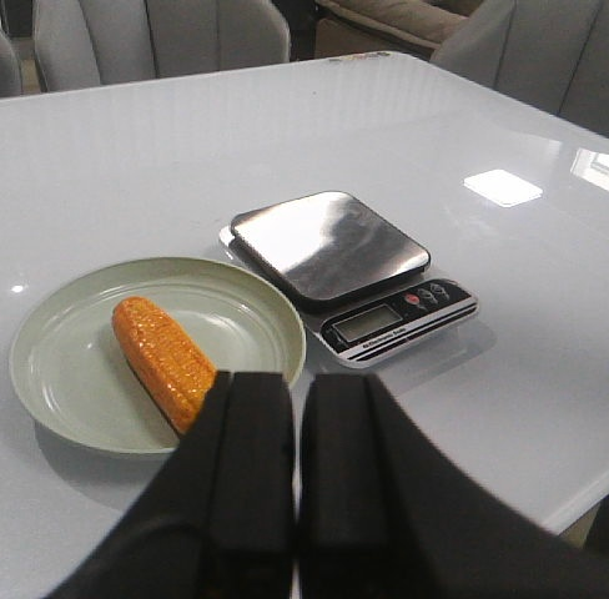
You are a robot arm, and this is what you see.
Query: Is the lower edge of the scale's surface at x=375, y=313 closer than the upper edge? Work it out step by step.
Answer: Normal (right, down, forward): x=0.15, y=-0.72, z=-0.68
Result: yes
